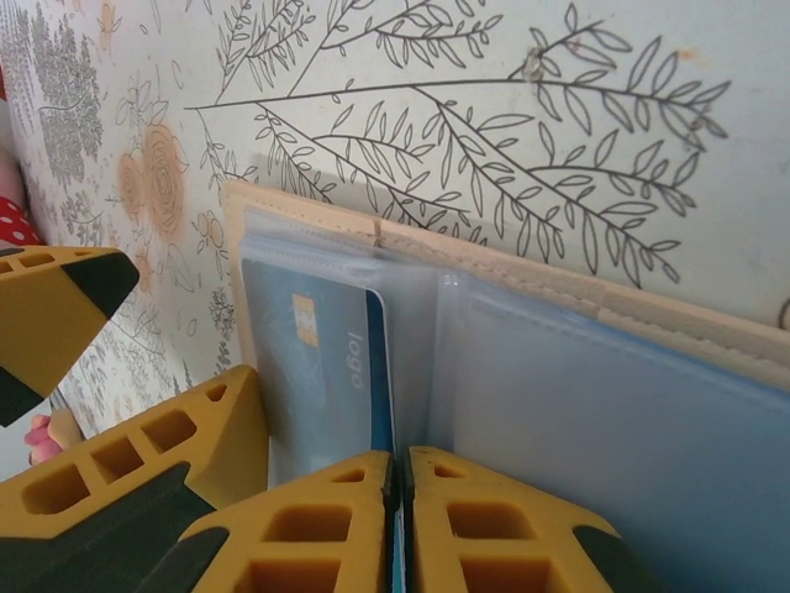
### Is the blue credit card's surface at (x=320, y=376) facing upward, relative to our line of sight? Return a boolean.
false

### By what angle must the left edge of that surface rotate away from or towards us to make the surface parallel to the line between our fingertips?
turn it towards us by 45°

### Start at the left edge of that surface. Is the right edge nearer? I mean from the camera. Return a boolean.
true

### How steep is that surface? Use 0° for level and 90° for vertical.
4°

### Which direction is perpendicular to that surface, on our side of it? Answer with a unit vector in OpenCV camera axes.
(-0.71, 0.24, -0.67)

